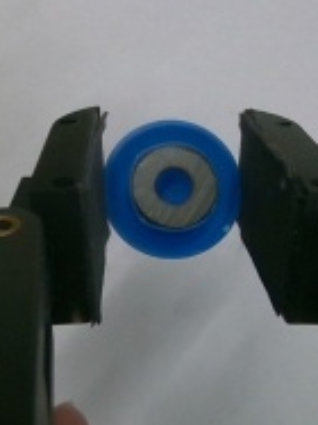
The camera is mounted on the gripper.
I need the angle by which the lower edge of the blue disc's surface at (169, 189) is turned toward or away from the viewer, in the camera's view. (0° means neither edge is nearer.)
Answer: 0°.
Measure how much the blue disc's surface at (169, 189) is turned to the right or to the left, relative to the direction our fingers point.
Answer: Right by 1°.
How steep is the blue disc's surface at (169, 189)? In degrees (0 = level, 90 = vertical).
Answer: 20°.
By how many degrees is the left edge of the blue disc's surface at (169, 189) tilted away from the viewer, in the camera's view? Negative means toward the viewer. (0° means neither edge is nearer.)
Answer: -4
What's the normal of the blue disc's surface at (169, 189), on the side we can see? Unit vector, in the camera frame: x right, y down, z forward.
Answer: x=0.05, y=0.04, z=-1.00
